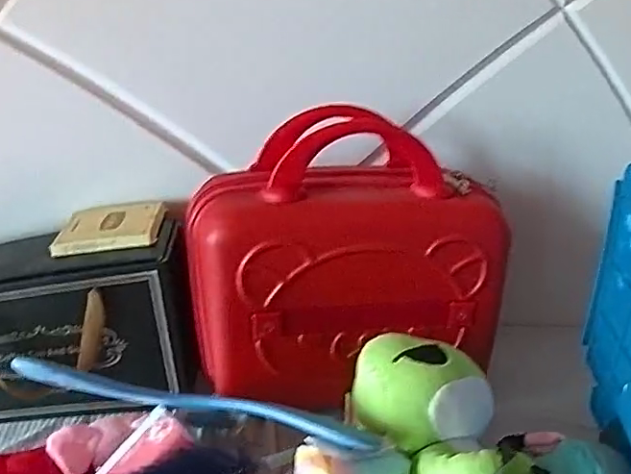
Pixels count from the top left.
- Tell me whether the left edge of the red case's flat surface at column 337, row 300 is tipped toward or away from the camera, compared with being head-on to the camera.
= Toward the camera.
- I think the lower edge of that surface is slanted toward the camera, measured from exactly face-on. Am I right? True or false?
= False.
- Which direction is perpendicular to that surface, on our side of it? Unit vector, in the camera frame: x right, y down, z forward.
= [0.17, 0.31, -0.93]
